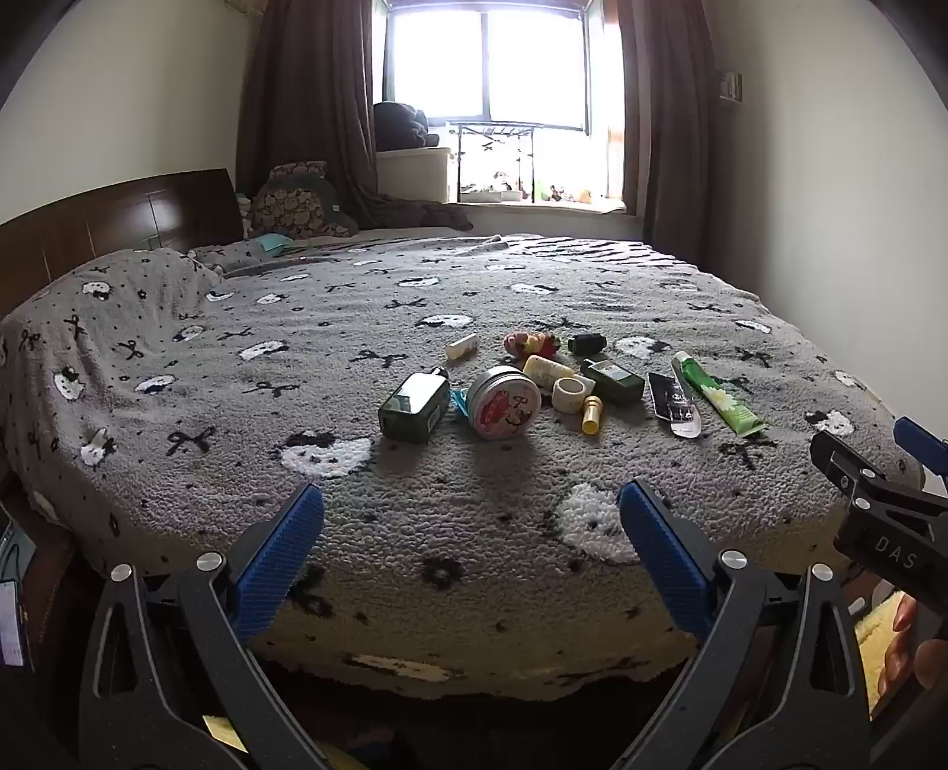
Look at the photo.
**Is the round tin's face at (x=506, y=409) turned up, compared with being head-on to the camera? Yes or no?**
no

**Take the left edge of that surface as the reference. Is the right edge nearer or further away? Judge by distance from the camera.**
further away

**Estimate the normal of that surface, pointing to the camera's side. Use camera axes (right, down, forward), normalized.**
[0.36, 0.46, -0.81]

